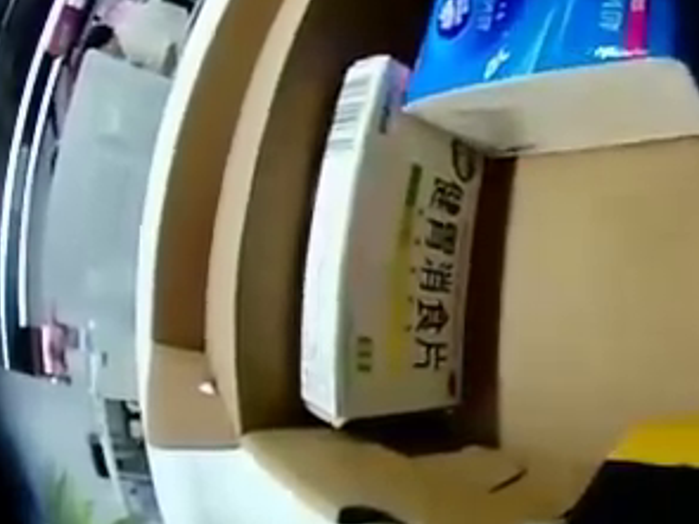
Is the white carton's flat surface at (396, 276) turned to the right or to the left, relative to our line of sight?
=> right
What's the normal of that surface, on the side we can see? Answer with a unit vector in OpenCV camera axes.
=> [0.57, 0.09, -0.82]
